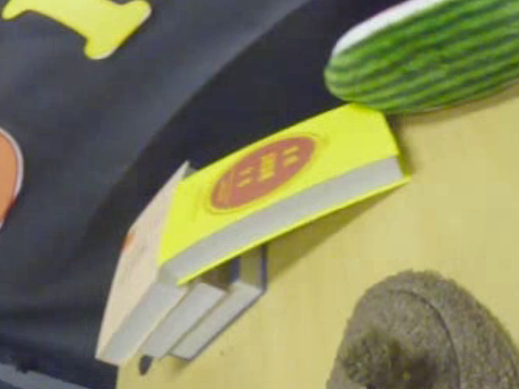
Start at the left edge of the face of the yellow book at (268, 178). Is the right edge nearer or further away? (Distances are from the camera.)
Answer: nearer
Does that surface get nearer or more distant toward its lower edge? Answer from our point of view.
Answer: nearer
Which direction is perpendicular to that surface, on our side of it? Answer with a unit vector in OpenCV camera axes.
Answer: x=-0.53, y=-0.72, z=-0.46
